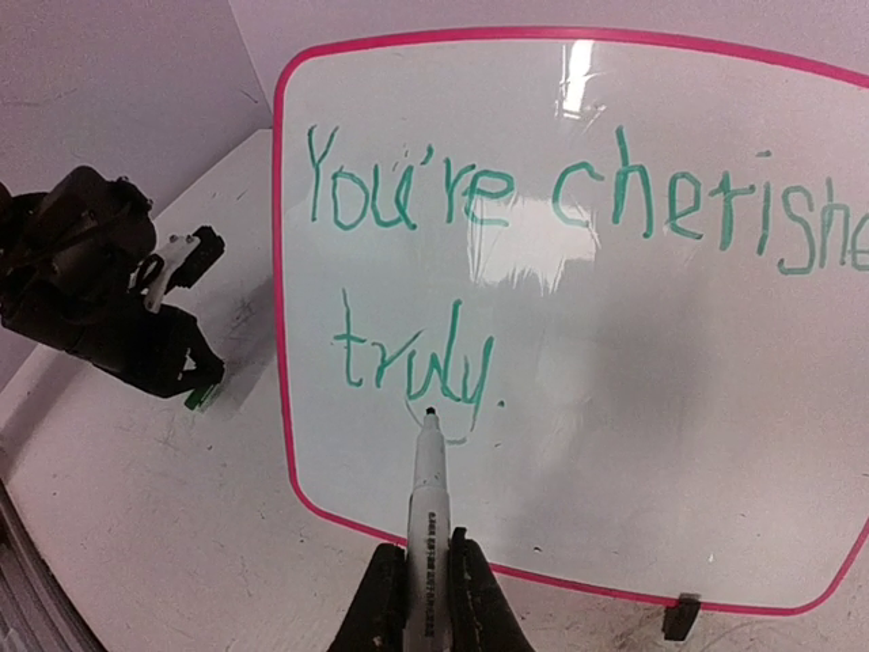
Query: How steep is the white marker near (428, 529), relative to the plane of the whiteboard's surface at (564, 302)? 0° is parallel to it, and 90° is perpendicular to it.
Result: 68°
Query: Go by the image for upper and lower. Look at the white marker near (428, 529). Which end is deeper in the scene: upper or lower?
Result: upper
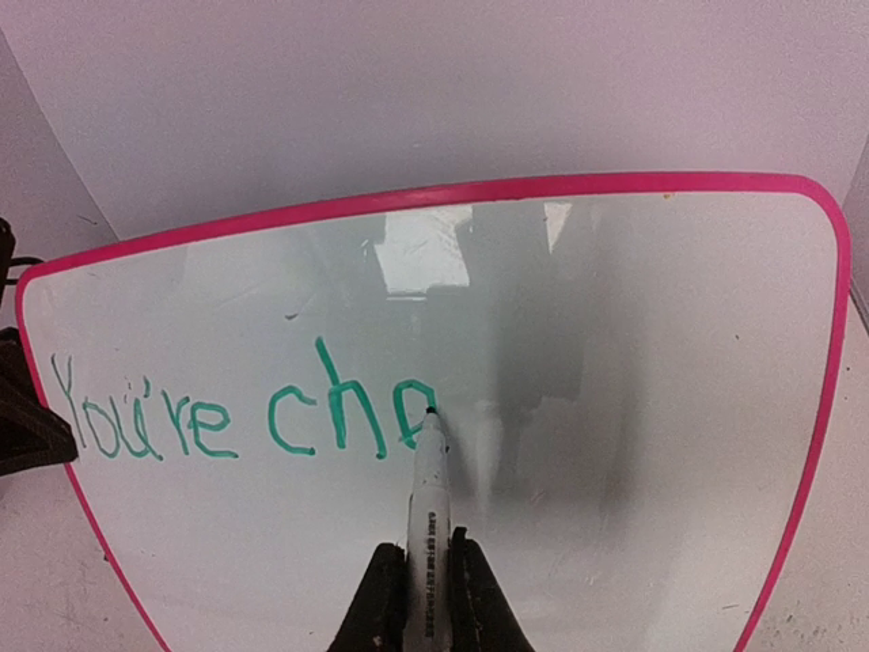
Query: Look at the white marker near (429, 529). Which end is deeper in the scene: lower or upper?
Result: upper
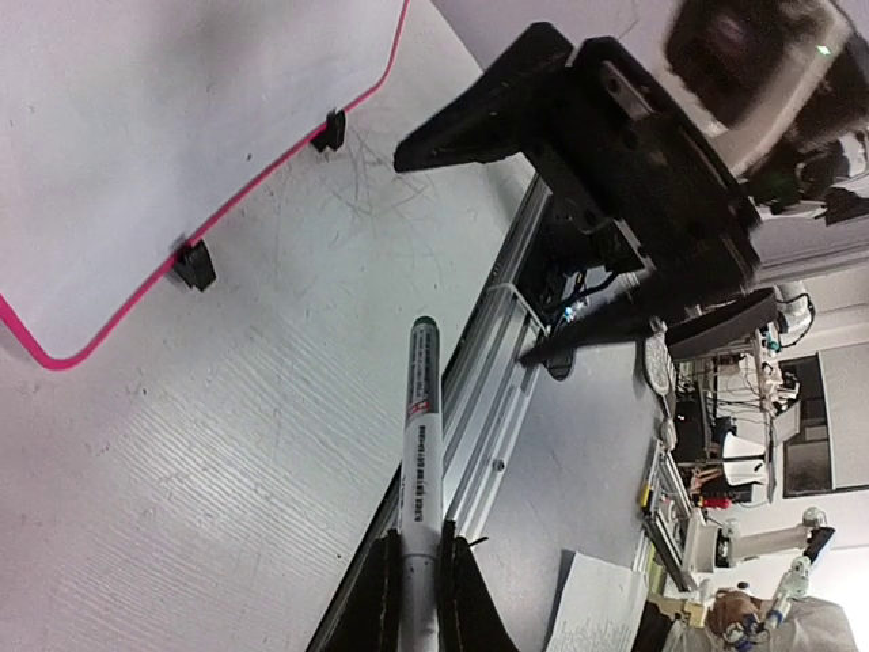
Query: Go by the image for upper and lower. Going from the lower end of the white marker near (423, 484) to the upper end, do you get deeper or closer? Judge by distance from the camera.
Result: deeper
